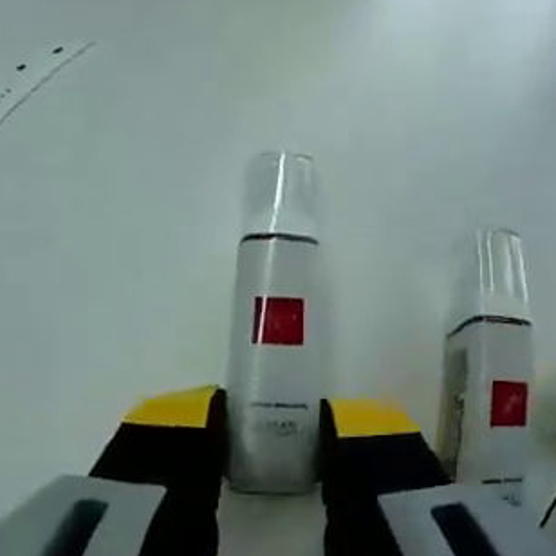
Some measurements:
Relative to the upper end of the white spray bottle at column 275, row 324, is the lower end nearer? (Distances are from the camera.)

yes

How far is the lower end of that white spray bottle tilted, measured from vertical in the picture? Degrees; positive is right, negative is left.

-1

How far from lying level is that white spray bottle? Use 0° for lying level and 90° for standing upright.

1°

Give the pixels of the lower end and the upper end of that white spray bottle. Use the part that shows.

column 272, row 493 and column 277, row 152

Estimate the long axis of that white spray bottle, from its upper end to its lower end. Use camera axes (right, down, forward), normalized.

x=-0.01, y=0.91, z=-0.41

